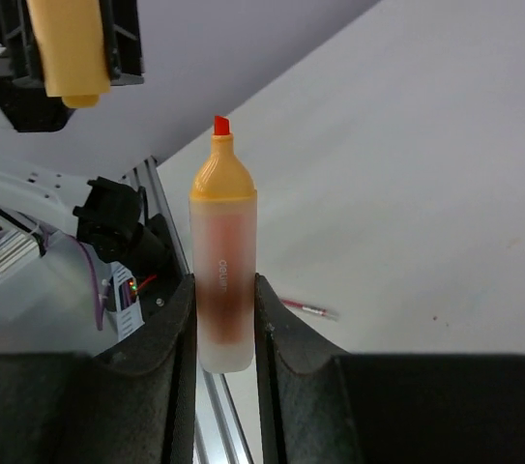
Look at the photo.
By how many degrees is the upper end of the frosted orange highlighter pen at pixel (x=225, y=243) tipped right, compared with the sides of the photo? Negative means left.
0
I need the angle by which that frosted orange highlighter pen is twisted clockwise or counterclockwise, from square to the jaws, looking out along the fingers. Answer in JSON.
{"direction": "clockwise", "degrees": 1}
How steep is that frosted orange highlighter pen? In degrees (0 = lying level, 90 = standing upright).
48 degrees
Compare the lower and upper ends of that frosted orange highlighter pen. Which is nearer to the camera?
upper
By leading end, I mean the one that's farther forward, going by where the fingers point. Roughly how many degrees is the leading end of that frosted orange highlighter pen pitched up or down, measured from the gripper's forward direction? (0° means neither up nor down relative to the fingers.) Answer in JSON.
{"direction": "up", "degrees": 59}
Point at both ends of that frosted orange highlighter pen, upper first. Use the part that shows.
(x=224, y=116) and (x=225, y=372)
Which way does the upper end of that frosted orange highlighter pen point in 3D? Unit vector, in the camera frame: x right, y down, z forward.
x=0.03, y=-0.95, z=-0.31
